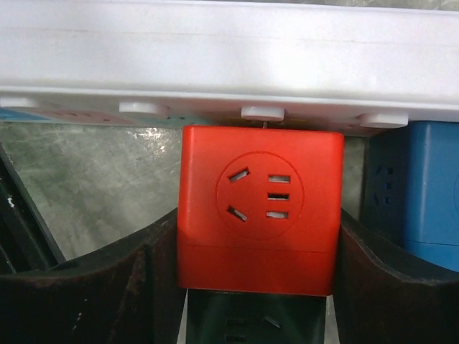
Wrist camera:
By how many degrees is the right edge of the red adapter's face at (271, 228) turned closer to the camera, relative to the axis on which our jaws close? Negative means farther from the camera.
0

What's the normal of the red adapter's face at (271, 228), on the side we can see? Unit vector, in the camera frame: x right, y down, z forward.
[-0.15, 0.04, -0.99]

